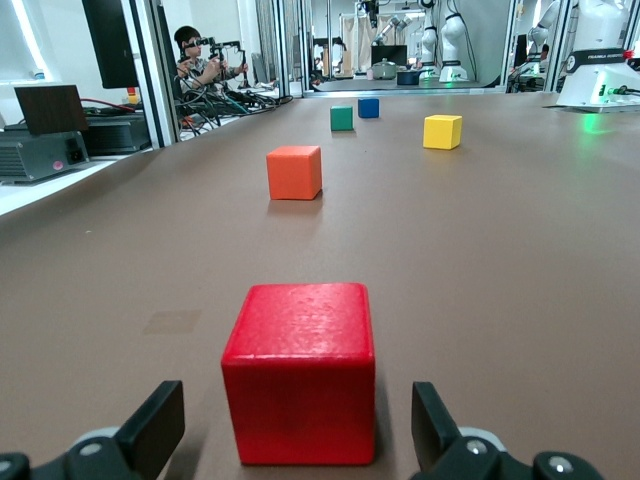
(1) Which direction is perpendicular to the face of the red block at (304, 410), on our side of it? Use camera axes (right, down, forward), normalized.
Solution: [-0.05, 0.38, -0.92]
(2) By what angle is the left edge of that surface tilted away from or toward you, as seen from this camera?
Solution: Away by 7 degrees
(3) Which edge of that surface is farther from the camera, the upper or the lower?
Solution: Lower
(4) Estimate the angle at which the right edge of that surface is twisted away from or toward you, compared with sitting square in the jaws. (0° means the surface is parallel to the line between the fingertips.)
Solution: Toward by 3 degrees
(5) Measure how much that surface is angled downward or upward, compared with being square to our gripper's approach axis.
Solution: Down by 18 degrees
